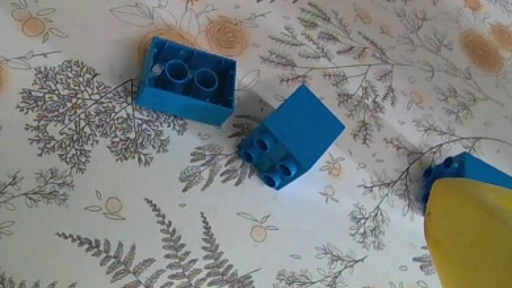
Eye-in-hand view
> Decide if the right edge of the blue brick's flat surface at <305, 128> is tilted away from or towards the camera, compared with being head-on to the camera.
Away.
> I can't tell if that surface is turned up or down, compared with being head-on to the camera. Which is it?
Up.
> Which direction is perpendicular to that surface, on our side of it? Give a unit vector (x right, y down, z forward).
[0.42, -0.38, -0.82]
